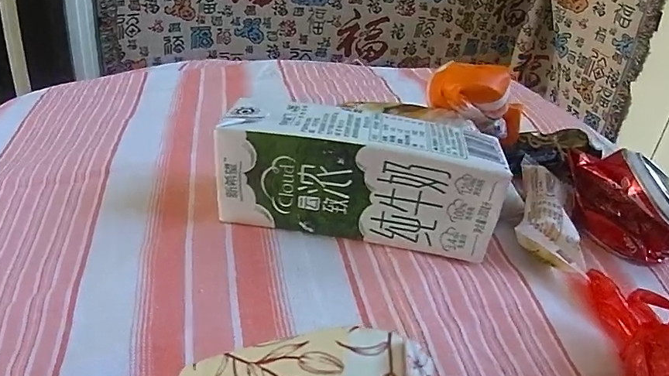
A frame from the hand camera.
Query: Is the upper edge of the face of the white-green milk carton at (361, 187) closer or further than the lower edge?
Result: Closer
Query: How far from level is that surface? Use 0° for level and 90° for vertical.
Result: 88°
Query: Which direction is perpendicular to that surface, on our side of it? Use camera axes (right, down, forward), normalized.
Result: x=-0.10, y=0.48, z=-0.87
